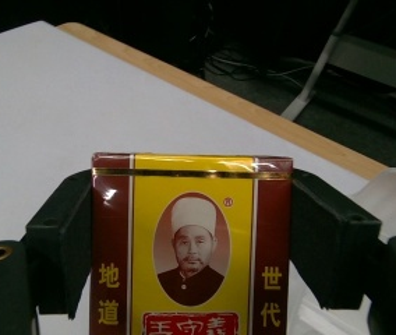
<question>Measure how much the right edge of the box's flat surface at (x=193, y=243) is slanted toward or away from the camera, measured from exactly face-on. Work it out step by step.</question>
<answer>Normal (right, down, forward): x=0.14, y=0.02, z=-0.99
Result: 7° away</answer>
